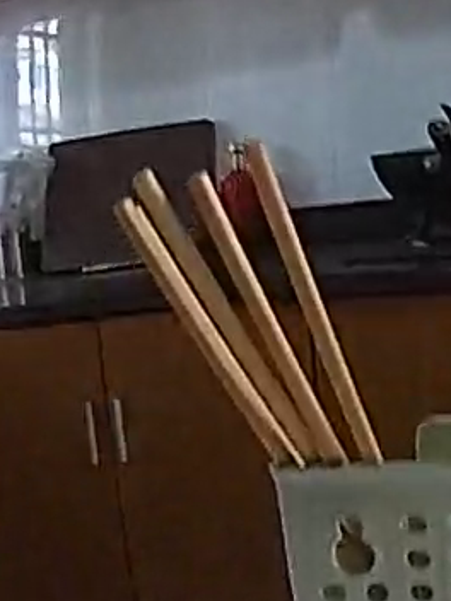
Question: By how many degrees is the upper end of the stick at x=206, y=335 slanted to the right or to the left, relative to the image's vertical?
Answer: left by 32 degrees

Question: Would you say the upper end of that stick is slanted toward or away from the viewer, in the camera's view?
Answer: toward

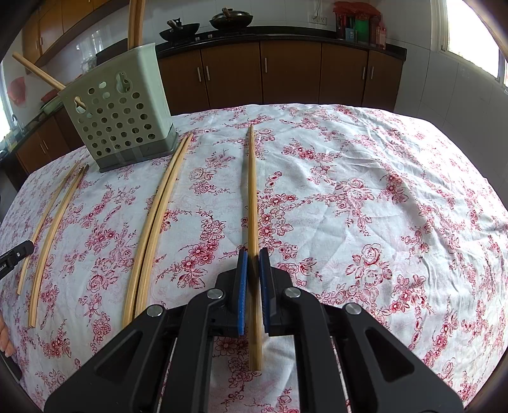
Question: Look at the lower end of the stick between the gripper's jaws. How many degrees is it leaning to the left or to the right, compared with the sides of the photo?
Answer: right by 1 degree

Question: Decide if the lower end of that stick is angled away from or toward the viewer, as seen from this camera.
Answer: toward

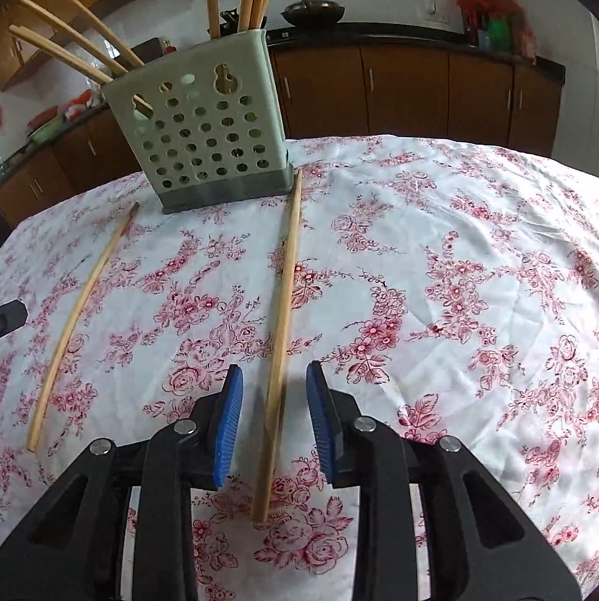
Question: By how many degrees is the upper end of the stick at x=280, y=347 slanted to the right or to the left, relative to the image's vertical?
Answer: right by 6 degrees

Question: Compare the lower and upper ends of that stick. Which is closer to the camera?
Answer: lower

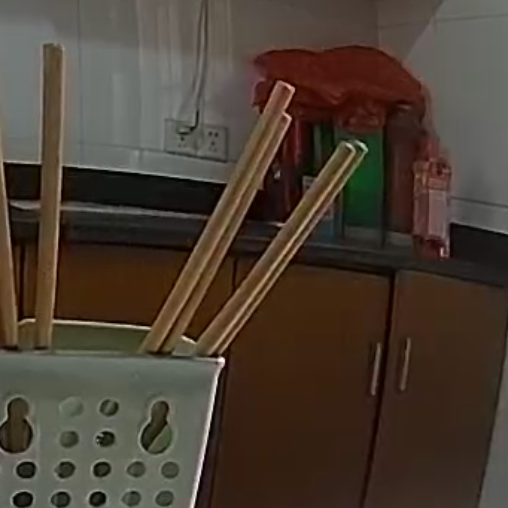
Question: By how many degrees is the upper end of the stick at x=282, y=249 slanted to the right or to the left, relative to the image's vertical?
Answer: right by 36 degrees

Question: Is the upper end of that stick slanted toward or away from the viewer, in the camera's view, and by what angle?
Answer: toward by 7 degrees

